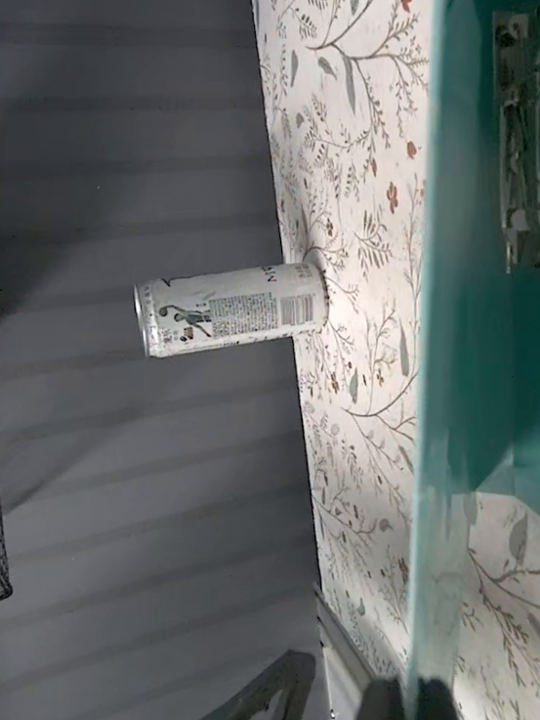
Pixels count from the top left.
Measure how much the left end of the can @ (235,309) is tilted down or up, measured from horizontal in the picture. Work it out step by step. Ends: left (139,326); right (325,293)
Result: 10 degrees down
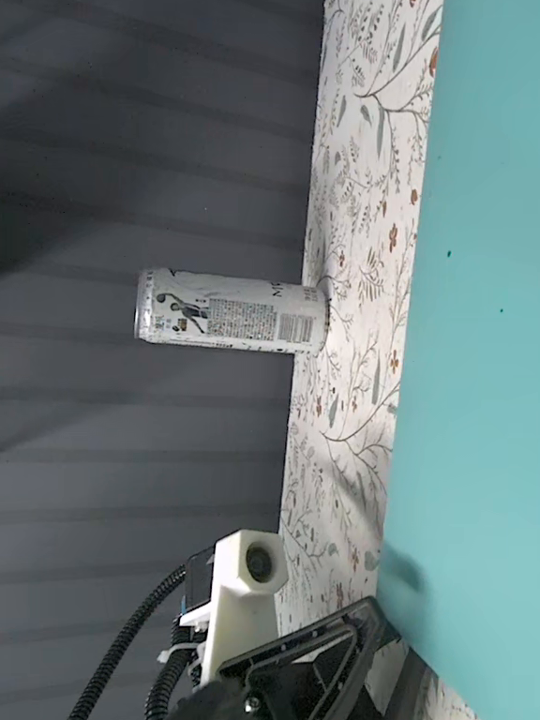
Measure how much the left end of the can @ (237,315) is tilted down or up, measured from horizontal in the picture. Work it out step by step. Ends: left (136,302); right (326,327)
Result: 7 degrees up
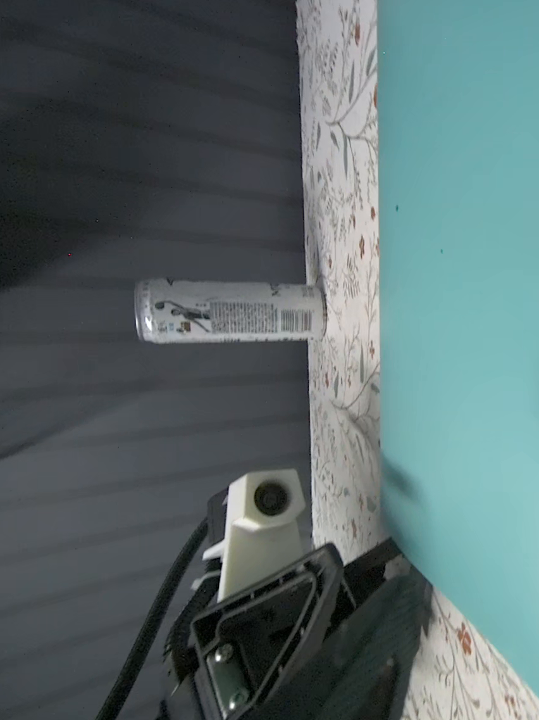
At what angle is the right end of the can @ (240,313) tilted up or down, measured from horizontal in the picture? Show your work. Ends: right (325,314); left (135,311)
Result: 1 degree down
